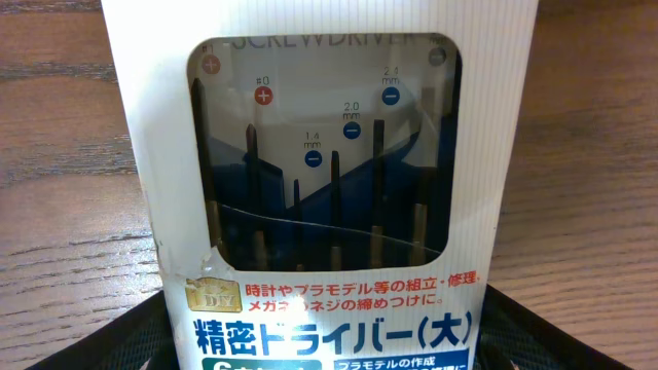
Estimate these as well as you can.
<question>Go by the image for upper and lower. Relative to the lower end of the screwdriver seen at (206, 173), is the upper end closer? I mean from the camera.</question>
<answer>yes</answer>
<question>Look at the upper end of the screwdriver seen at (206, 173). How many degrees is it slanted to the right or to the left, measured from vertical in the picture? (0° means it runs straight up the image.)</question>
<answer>left by 8°</answer>
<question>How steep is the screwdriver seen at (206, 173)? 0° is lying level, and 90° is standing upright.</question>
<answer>2°</answer>
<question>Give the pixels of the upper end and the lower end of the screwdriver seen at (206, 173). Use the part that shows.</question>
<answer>(194, 78) and (219, 264)</answer>
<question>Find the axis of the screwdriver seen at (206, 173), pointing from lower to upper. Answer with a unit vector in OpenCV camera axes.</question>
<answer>x=-0.03, y=-0.96, z=-0.28</answer>
